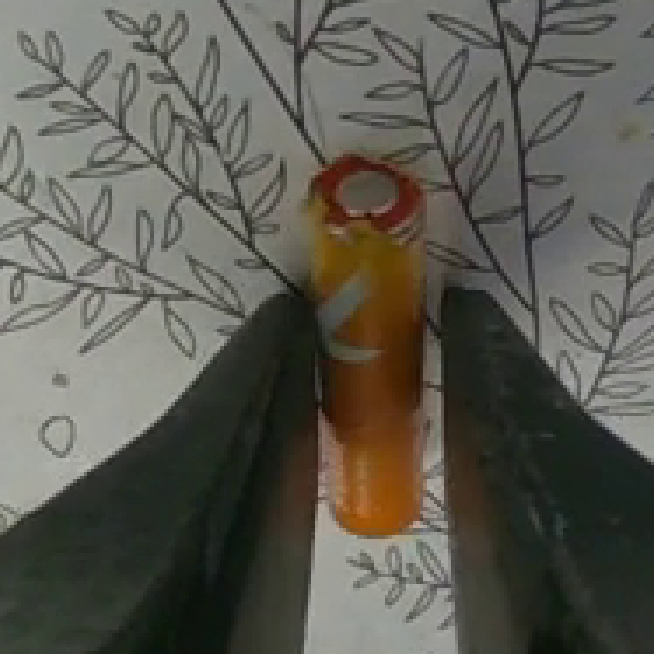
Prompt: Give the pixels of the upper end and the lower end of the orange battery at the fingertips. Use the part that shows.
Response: <360, 158> and <380, 534>

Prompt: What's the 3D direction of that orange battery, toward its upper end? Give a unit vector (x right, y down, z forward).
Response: [-0.06, -0.77, -0.64]

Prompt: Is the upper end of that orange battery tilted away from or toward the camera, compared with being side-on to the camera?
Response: toward the camera

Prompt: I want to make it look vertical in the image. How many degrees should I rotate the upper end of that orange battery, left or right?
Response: turn it right by 3°

